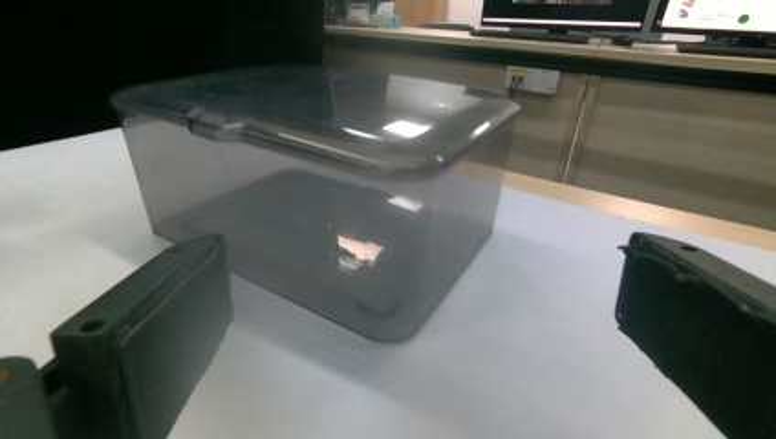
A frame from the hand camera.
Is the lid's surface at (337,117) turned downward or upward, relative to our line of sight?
Up

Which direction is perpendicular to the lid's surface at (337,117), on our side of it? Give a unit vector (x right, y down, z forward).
x=0.04, y=-0.86, z=-0.50

